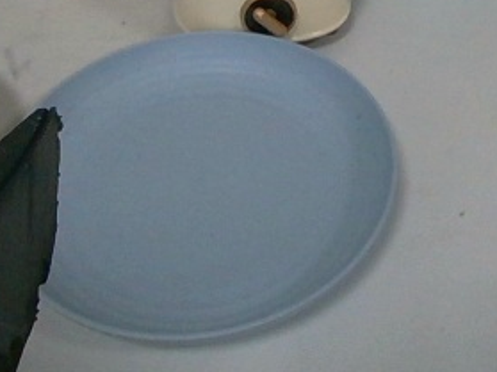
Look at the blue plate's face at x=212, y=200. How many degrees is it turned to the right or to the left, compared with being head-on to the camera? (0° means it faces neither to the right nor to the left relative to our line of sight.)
To the left by 5°.
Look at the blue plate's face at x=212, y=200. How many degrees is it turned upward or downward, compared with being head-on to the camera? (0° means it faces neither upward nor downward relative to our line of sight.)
Upward by 41°.
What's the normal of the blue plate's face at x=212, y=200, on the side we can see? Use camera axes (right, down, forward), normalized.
x=-0.04, y=-0.66, z=-0.75
